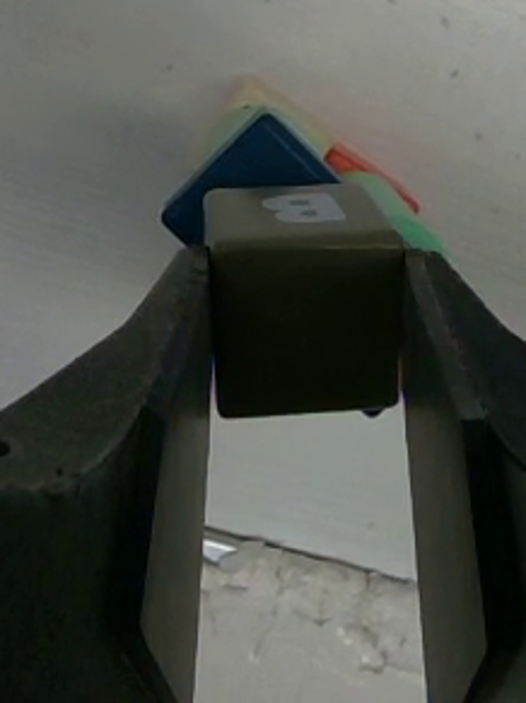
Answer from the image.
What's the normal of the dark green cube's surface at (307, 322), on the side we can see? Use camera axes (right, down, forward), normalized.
x=0.06, y=0.39, z=-0.92
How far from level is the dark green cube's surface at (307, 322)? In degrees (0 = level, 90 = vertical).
4 deg
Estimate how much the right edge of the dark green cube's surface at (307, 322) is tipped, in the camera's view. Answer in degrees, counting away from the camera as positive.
7
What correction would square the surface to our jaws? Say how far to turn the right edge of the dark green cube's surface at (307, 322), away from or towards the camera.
Turn it 7 deg towards the camera
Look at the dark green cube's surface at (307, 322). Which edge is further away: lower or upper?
Lower
